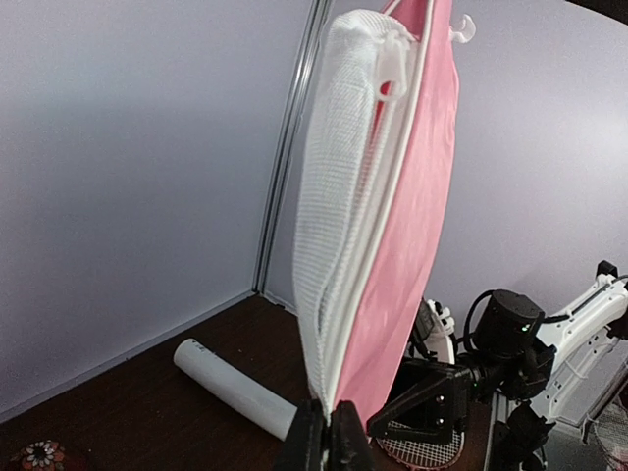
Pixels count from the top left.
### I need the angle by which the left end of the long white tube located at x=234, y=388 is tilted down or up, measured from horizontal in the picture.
34 deg up.

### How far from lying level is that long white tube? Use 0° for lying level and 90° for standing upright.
2 deg.

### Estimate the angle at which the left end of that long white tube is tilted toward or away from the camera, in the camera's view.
21 deg away.

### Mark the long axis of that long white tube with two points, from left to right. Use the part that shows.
x=178, y=347 and x=292, y=425

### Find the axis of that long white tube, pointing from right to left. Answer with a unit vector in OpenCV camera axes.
[-0.86, -0.37, 0.36]

